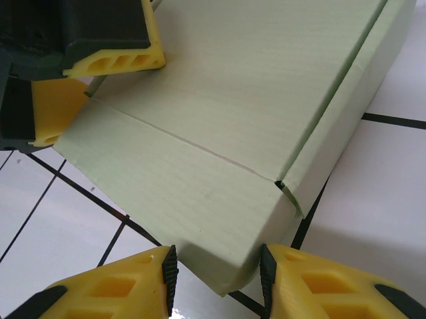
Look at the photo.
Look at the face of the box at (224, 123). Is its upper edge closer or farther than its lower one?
Farther.

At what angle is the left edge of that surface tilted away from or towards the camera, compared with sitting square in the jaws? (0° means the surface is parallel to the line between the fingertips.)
Away by 26°.

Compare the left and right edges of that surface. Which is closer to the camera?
Right.

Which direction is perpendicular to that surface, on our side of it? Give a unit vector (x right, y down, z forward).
(-0.46, -0.40, -0.79)

